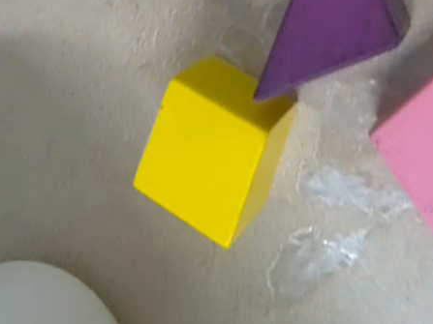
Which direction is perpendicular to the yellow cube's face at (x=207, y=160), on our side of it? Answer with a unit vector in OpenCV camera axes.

[-0.37, 0.29, -0.88]

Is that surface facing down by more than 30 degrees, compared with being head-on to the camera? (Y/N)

N

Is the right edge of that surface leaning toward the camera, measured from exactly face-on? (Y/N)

Y

